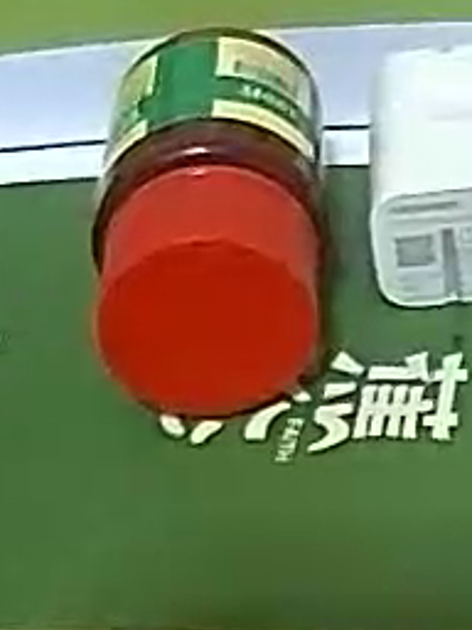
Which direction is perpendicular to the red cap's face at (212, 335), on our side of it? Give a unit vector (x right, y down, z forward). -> [-0.03, 0.54, -0.84]
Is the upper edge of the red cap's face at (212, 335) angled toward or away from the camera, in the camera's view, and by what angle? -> 34° toward
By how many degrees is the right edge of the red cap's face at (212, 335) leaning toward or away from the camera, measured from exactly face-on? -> 3° toward
